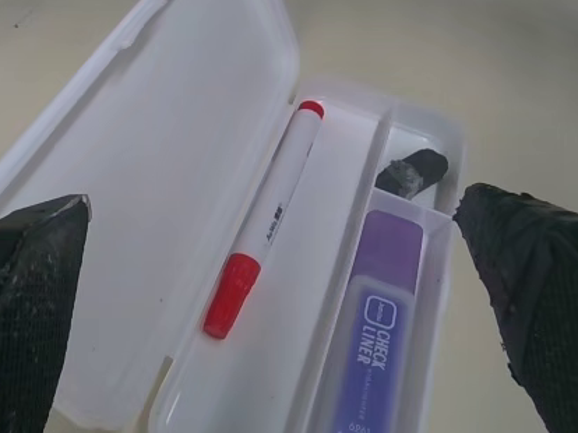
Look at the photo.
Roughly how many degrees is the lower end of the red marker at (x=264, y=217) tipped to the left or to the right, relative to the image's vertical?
to the left by 24 deg

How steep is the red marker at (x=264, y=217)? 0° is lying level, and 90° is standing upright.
1 deg

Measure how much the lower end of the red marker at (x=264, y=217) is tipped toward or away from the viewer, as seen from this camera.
toward the viewer by 36 deg

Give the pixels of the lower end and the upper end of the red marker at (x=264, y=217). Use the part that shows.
(x=211, y=336) and (x=316, y=102)

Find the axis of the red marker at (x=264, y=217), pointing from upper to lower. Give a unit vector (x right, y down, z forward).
[-0.31, 0.76, -0.57]

